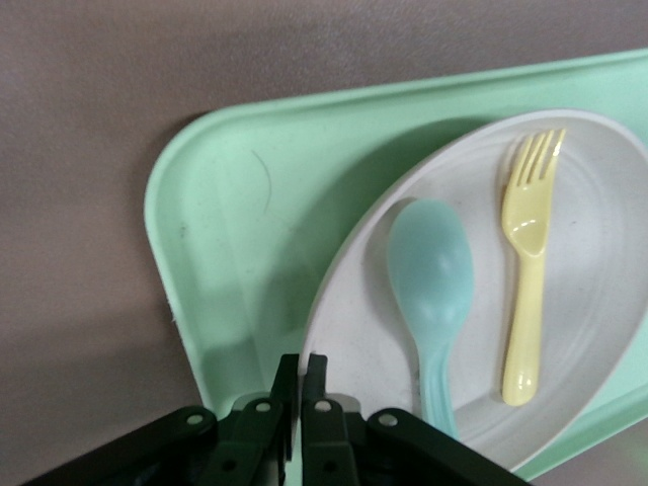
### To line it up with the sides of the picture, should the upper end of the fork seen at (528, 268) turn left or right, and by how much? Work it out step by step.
Ends: upper (532, 131); lower (524, 407)
Result: turn it 2° left

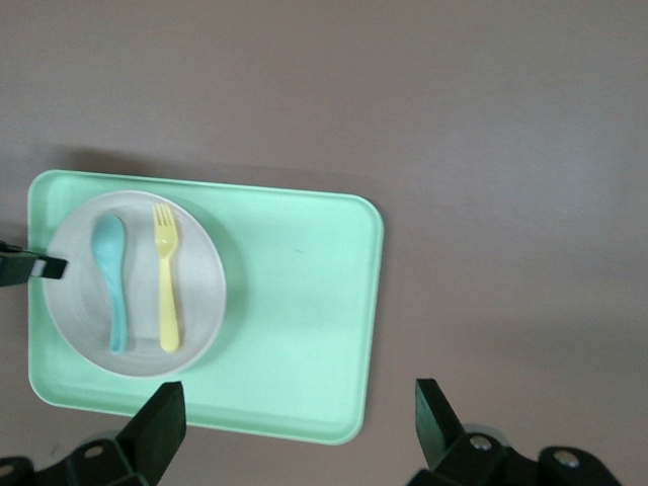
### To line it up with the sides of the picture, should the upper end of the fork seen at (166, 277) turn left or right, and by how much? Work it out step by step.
Ends: upper (164, 204); lower (168, 352)
Result: turn it 2° right

